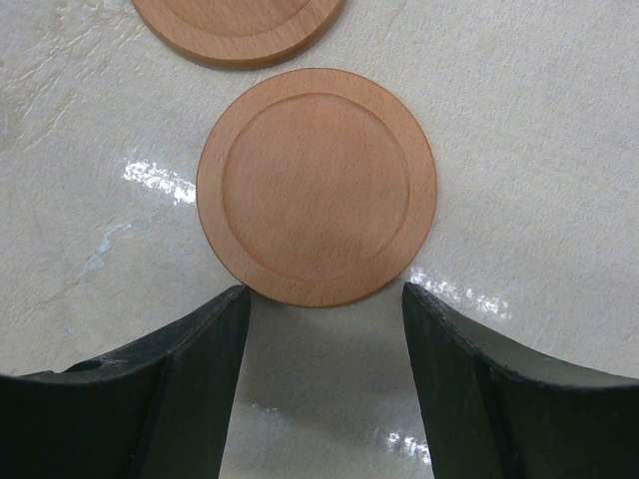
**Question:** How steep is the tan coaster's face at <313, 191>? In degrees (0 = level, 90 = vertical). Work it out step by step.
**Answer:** Normal (right, down, forward): (-0.02, -0.04, -1.00)
Up: (-0.02, -0.02, -1.00)
Result: 1°.

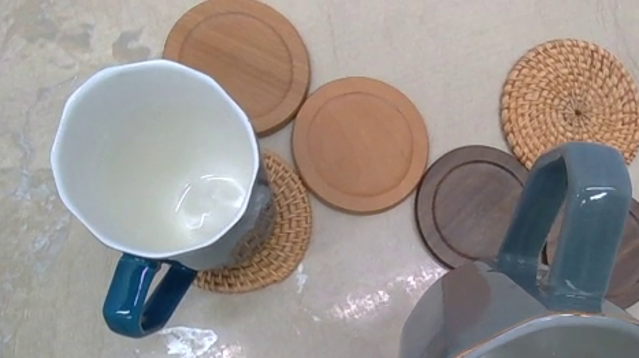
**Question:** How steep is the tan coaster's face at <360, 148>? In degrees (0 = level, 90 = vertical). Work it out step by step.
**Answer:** Normal (right, down, forward): (-0.04, -0.27, -0.96)
Up: (-0.04, -0.28, -0.96)
Result: 1°.

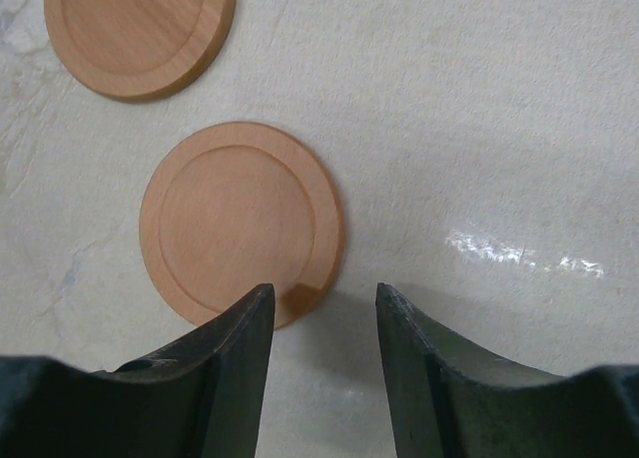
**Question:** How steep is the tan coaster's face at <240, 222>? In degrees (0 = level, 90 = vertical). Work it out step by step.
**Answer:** Normal (right, down, forward): (-0.21, 0.01, -0.98)
Up: (-0.21, 0.00, -0.98)
Result: 0°.

